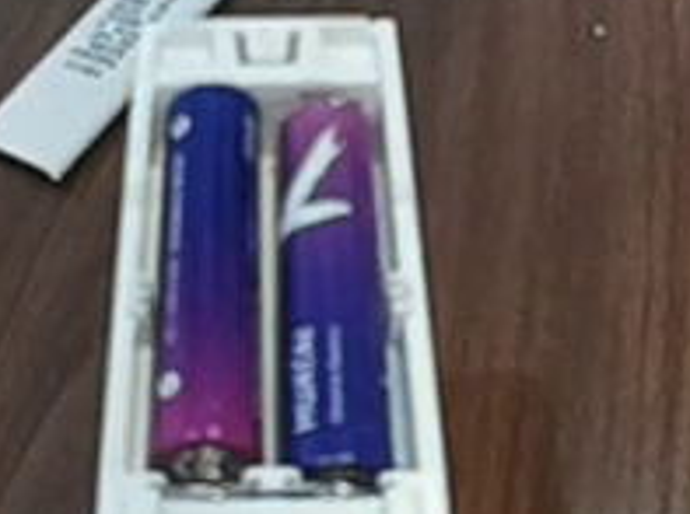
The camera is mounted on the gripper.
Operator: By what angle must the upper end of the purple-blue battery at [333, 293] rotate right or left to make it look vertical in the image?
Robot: turn it right by 2 degrees
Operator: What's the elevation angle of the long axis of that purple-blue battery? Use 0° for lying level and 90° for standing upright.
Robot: 0 degrees
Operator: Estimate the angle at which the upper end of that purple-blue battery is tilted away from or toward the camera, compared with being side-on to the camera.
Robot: away from the camera by 37 degrees
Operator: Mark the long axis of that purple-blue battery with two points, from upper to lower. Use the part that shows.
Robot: [326, 102] and [339, 485]
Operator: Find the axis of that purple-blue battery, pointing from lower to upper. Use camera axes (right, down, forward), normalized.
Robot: x=-0.03, y=-0.79, z=0.61
